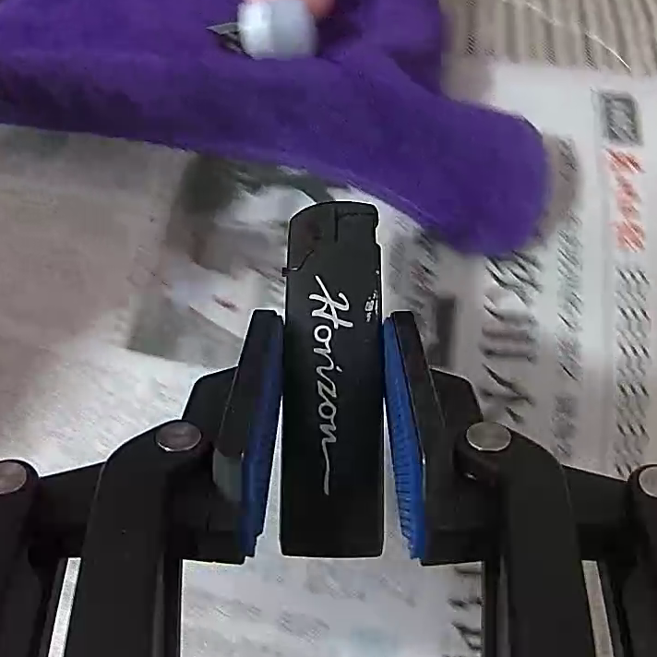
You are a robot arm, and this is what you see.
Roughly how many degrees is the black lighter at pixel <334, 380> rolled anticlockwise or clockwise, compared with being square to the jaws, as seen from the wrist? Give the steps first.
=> Ends: upper <338, 202>; lower <330, 557>
Axis, lower to upper (right, down, forward): [0.03, -0.98, 0.18]
Fingers: [0.01, -0.49, 0.87]
Result: clockwise by 2°
